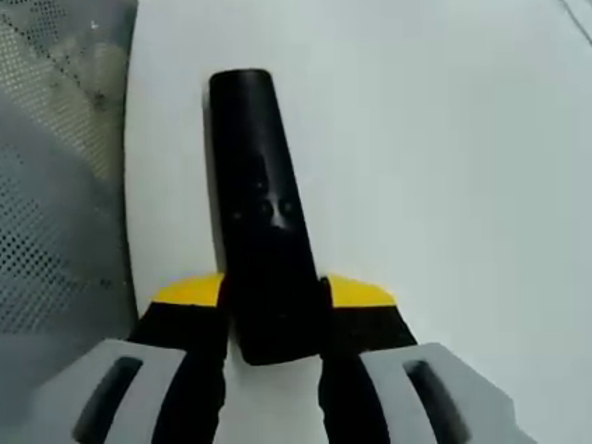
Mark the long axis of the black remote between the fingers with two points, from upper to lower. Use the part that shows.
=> (242,69) and (286,362)
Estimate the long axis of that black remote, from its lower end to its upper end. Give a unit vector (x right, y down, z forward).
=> (-0.18, -0.96, 0.22)
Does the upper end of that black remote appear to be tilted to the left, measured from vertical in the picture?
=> yes
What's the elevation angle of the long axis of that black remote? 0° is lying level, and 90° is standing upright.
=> 0°
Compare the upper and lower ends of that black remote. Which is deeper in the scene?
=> upper
